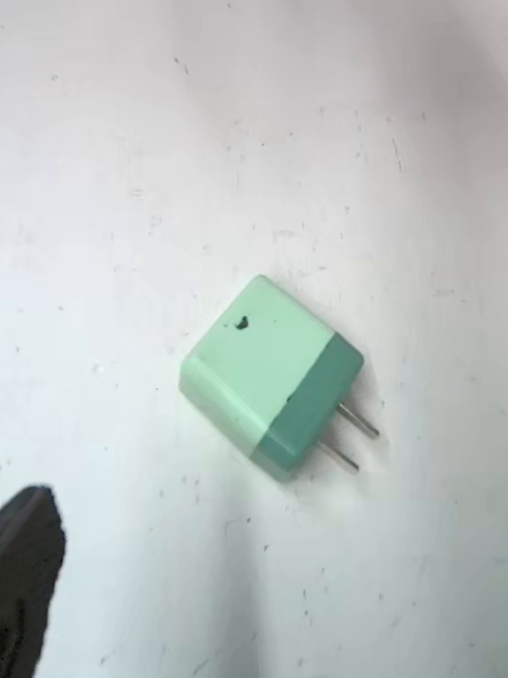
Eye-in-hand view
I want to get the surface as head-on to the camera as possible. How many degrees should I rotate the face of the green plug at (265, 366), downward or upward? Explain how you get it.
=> Normal (right, down, forward): [0.02, -0.43, -0.90]
Result: Turn it down by 23 deg
